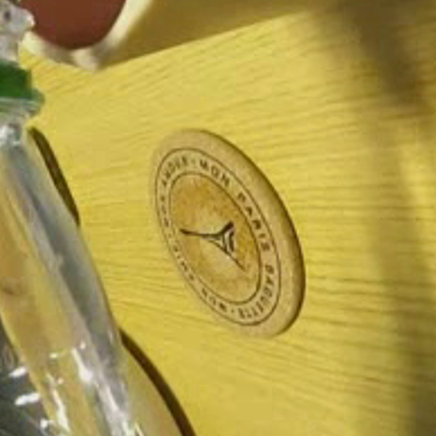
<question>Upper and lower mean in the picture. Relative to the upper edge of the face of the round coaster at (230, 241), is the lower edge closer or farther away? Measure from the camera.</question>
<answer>Farther away</answer>
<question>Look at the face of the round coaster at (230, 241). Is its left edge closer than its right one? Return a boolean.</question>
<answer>False</answer>
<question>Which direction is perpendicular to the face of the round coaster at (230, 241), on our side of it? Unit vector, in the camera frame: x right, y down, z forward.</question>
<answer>x=-0.82, y=0.32, z=-0.48</answer>
